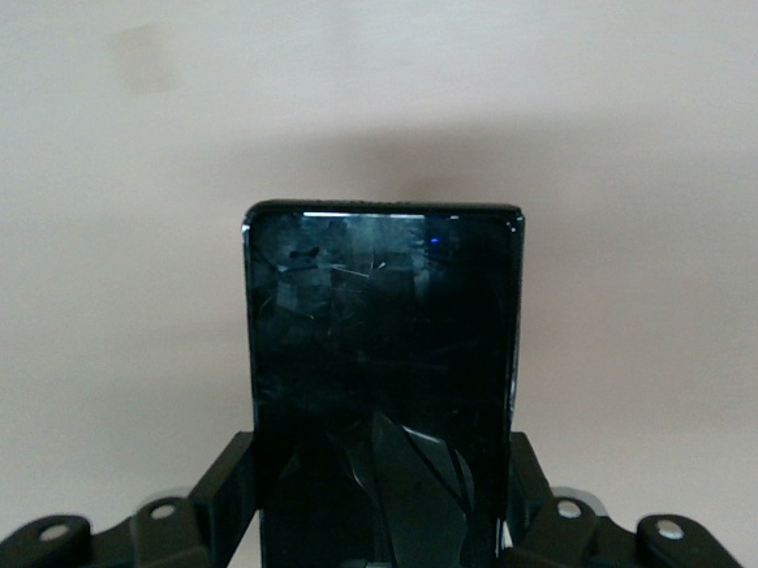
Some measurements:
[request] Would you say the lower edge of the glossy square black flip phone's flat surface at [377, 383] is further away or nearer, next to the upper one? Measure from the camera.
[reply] further away
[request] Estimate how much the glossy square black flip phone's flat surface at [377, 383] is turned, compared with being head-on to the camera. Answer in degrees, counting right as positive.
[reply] -9
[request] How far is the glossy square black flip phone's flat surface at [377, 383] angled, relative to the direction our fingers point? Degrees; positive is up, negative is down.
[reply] -3
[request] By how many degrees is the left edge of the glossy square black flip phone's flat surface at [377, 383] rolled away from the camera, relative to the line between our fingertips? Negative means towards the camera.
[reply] 5
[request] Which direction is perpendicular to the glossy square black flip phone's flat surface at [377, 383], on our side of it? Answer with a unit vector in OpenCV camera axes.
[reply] [-0.15, 0.19, -0.97]
